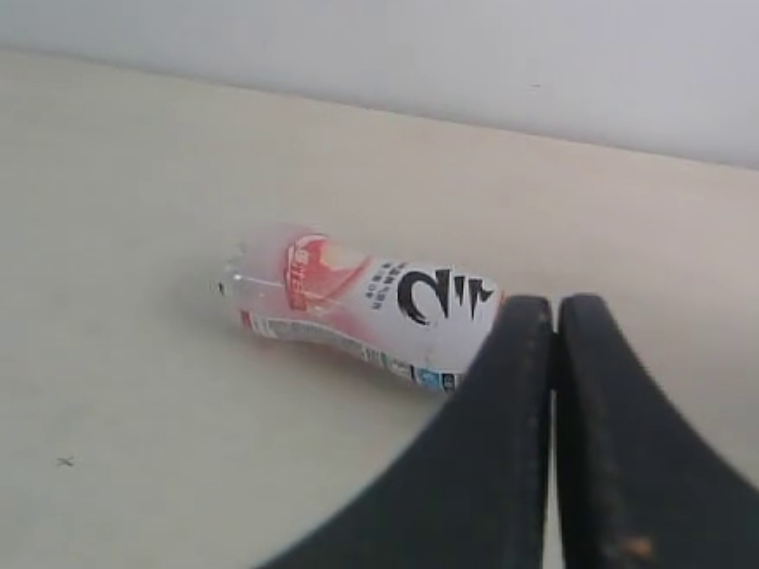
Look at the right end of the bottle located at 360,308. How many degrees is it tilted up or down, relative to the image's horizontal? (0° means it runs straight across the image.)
18 deg down
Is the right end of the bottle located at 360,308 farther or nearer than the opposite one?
Nearer
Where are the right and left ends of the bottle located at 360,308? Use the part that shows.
488,349 and 226,266
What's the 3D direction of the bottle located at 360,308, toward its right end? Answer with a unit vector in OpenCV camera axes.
(0.82, 0.26, -0.51)
